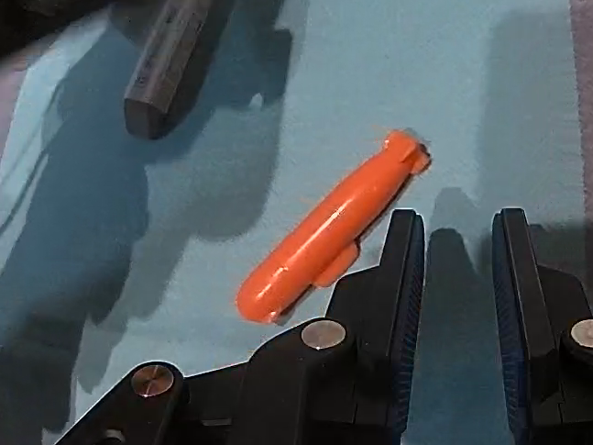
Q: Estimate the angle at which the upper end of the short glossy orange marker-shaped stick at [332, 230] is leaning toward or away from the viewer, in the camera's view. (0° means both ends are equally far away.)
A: 7° toward
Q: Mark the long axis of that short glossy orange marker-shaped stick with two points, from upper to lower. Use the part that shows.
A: [418, 141] and [245, 318]
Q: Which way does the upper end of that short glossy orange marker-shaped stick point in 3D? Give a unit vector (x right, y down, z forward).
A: (0.69, -0.71, -0.14)
